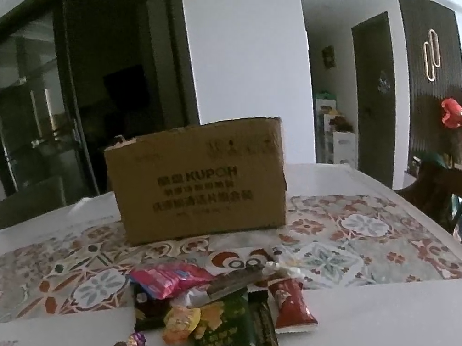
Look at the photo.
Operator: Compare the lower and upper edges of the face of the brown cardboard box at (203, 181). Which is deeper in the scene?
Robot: lower
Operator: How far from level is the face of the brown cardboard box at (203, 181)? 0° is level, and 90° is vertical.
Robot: 89 degrees
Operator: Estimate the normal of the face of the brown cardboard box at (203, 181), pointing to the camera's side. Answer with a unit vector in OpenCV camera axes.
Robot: (-0.02, 0.24, -0.97)
